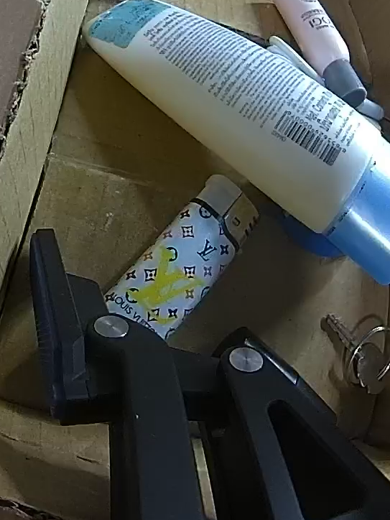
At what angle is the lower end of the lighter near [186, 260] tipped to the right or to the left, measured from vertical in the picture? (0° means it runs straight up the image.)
39 degrees left
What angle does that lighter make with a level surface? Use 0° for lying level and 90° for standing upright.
1 degree
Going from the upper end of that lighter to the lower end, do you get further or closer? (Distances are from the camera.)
closer
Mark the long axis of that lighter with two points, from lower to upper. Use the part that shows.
[127, 328] and [241, 188]
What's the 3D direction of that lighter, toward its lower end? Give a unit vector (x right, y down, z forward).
(-0.57, 0.70, -0.43)
